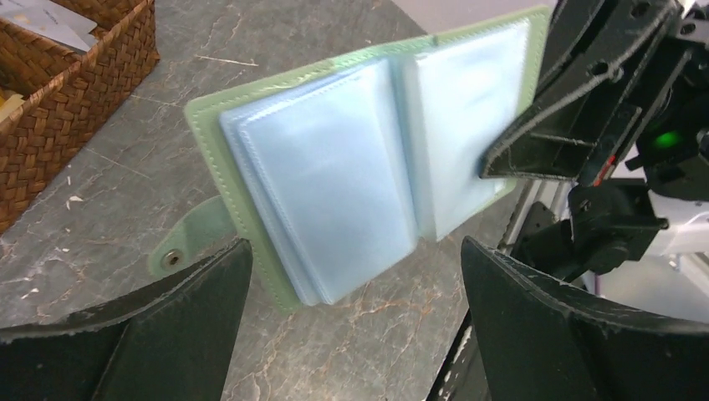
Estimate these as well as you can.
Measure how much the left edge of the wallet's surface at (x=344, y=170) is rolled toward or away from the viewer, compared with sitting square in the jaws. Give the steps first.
Normal (right, down, forward): x=0.52, y=0.33, z=-0.79
Line between the fingertips: x=1.00, y=-0.01, z=-0.01
Result: 32° toward
